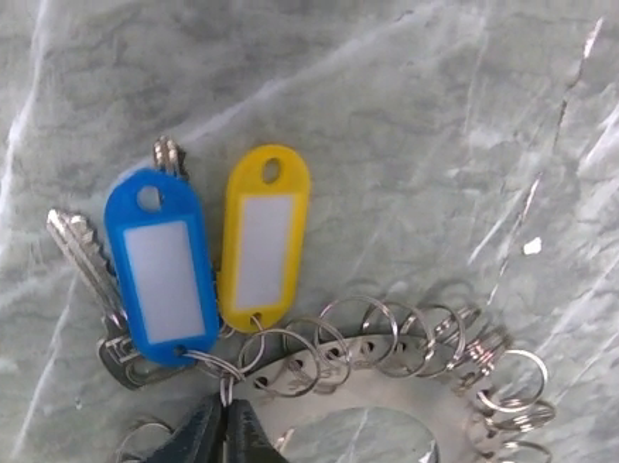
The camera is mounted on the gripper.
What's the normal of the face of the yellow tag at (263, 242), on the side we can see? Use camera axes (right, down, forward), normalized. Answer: x=0.41, y=0.34, z=-0.85
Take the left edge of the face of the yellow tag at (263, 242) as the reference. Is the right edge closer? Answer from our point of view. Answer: no
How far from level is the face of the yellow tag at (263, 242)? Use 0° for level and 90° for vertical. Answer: 2 degrees
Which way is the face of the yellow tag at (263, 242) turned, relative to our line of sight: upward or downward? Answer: down
